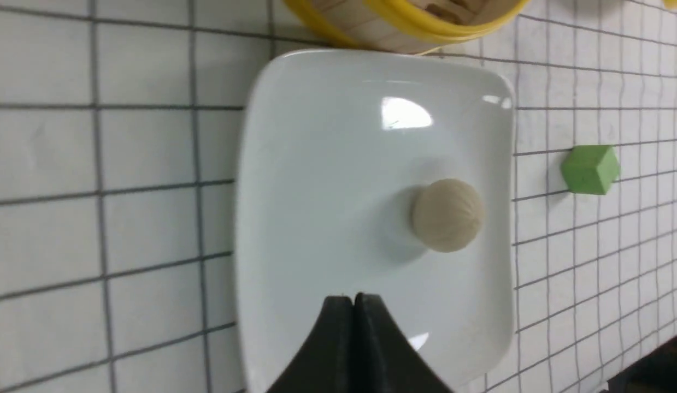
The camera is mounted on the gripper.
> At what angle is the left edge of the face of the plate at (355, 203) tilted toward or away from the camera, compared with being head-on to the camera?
toward the camera by 38°
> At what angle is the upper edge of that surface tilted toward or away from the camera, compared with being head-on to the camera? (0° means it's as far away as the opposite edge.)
toward the camera by 4°
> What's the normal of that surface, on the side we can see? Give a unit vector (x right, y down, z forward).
x=0.59, y=0.05, z=-0.81
